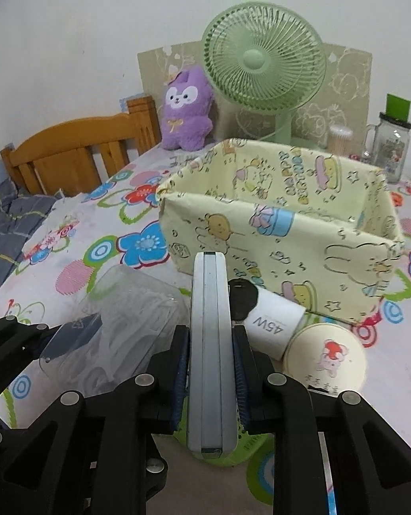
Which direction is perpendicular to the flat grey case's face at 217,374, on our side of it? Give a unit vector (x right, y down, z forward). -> x=-0.06, y=-0.80, z=-0.60
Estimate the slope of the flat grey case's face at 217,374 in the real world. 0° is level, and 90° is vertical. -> 7°
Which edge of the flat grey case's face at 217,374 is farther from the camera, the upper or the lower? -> Upper
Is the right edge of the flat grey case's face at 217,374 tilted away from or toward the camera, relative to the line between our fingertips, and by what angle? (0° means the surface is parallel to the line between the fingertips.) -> 3° toward
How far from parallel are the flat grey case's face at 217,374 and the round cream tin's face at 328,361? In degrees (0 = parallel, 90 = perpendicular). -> 8°
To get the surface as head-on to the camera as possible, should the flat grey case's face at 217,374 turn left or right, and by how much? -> Turn it 1° right
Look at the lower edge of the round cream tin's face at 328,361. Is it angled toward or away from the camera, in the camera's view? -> Toward
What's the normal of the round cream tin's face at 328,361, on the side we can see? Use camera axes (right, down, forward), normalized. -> x=-0.11, y=-0.70, z=-0.70
